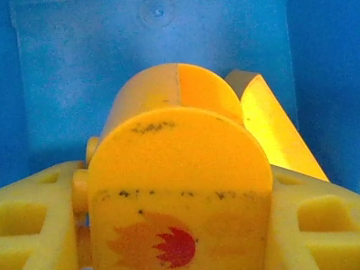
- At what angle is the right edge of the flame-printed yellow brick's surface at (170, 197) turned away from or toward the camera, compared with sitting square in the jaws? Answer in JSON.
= {"direction": "away", "degrees": 2}
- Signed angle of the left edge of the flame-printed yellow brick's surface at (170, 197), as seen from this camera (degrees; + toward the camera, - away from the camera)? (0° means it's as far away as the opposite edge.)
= 3
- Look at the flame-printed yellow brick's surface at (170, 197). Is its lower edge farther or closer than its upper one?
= farther
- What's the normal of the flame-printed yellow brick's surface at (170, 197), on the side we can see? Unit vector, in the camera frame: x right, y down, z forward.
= (0.06, 0.47, -0.88)
